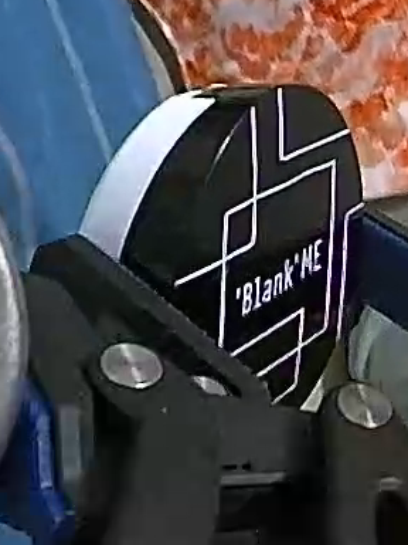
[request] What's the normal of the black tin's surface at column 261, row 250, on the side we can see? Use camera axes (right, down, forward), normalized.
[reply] [0.79, 0.18, -0.59]
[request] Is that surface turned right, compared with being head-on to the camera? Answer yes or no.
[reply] yes
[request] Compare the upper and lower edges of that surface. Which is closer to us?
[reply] the upper edge
